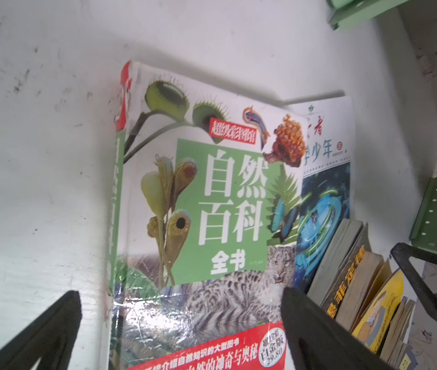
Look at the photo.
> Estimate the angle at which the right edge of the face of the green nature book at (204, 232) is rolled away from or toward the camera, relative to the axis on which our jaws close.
25 deg away from the camera
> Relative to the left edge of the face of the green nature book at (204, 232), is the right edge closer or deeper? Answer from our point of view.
Deeper
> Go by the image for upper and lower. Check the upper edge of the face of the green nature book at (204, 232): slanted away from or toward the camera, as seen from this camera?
Toward the camera
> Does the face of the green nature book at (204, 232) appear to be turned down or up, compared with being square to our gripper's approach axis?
Up
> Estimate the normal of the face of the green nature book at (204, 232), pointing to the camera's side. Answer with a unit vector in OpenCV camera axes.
[0.59, 0.09, -0.81]
